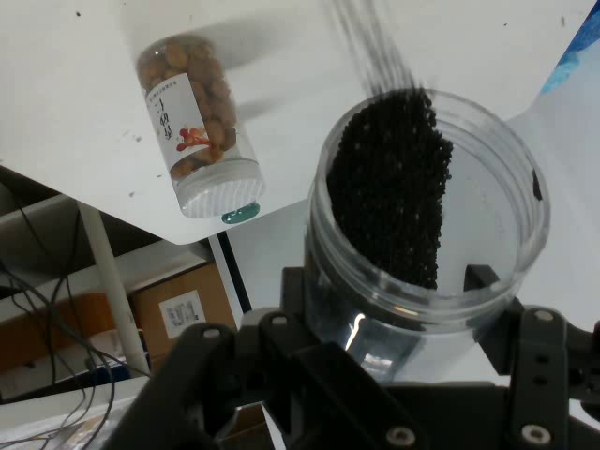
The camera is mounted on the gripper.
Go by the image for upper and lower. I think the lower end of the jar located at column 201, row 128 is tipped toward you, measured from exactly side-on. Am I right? Yes.
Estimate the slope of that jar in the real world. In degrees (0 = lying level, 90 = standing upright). 88 deg.
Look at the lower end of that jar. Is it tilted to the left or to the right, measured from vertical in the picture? To the right.
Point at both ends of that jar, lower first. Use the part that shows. column 227, row 212 and column 173, row 36
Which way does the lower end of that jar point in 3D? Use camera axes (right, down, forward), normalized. x=0.31, y=0.92, z=-0.23
